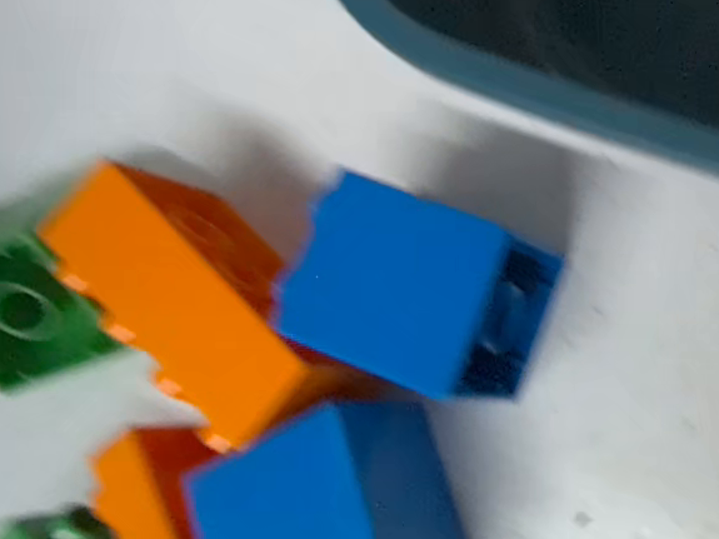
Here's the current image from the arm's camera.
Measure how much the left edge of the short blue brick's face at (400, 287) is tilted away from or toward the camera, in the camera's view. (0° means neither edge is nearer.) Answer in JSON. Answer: {"direction": "away", "degrees": 31}
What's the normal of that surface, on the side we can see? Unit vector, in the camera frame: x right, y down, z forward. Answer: x=-0.54, y=-0.16, z=-0.82
